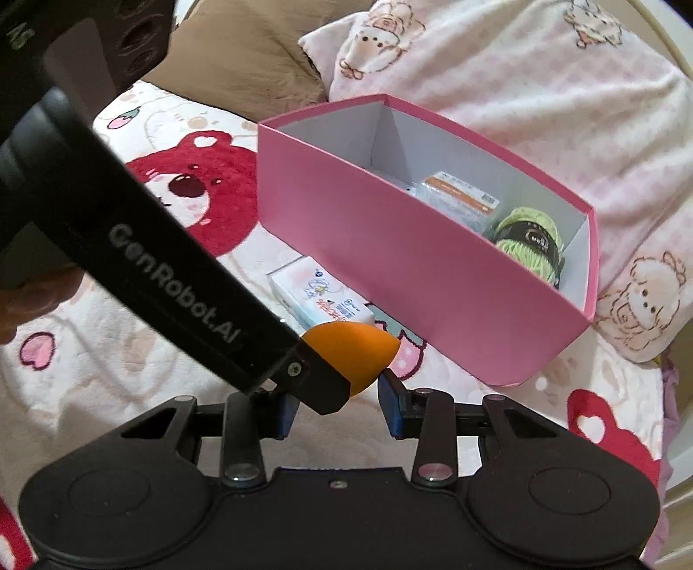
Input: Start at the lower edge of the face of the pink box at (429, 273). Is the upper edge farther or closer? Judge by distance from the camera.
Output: Closer
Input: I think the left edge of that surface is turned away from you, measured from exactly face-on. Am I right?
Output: Yes
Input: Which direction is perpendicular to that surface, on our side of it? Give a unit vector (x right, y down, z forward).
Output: (-0.60, 0.54, -0.59)
